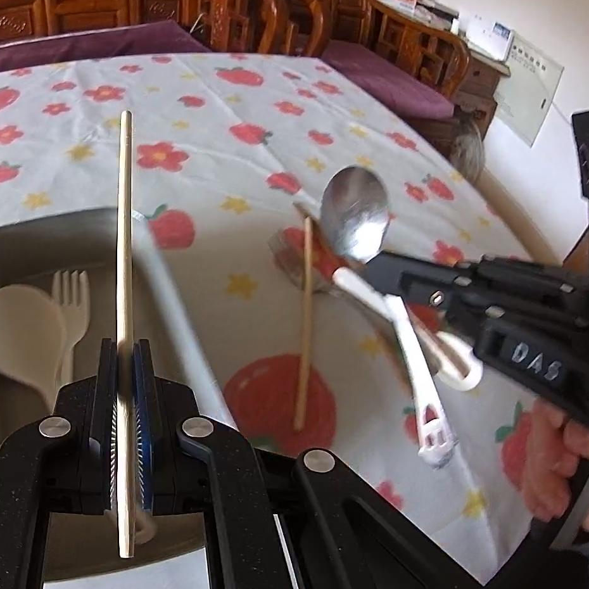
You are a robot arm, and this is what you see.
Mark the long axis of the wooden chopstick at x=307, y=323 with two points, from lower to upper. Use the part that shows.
x=297, y=431 and x=306, y=215

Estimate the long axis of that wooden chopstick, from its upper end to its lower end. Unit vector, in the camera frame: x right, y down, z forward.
(-0.03, 0.78, -0.62)

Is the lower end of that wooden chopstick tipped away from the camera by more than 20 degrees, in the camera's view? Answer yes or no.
No.

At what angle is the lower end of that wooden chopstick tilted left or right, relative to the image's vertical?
2 degrees left.

